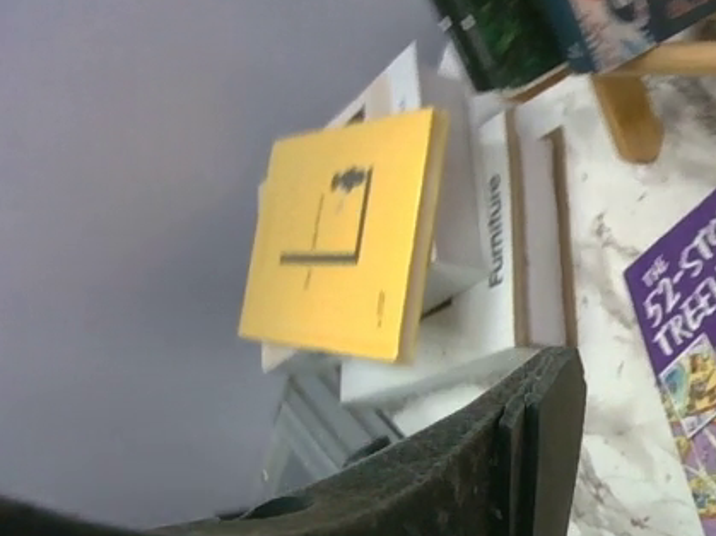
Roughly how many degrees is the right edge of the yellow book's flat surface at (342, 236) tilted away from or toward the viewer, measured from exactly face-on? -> toward the viewer by 64°
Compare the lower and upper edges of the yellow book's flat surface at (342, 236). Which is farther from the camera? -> the upper edge
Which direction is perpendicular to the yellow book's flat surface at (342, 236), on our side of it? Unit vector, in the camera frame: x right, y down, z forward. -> [-0.88, -0.15, -0.46]
